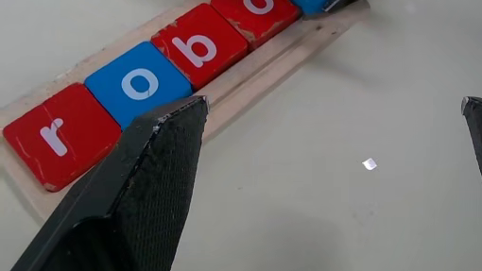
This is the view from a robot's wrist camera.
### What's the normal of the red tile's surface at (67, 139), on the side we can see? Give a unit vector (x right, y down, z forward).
(0.01, -0.28, -0.96)

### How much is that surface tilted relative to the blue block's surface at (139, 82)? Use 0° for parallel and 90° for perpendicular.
2 degrees.

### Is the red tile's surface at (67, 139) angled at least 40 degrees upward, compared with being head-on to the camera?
No.

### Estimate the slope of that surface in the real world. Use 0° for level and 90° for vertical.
4 degrees.

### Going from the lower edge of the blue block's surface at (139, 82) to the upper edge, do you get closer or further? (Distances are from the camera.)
Further.

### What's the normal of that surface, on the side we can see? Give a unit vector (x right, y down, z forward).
(0.05, -0.29, -0.96)

